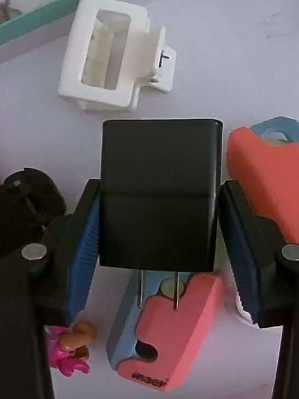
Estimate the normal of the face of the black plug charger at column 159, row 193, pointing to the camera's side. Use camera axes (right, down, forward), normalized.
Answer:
(-0.17, 0.03, -0.98)
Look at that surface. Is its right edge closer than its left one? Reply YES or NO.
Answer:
YES
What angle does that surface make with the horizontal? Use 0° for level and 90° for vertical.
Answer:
2°
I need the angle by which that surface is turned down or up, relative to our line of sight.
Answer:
1° down
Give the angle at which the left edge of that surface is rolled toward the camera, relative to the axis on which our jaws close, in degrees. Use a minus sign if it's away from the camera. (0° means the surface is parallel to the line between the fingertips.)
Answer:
-8
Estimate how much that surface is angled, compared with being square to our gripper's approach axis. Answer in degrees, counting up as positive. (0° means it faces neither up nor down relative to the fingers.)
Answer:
30
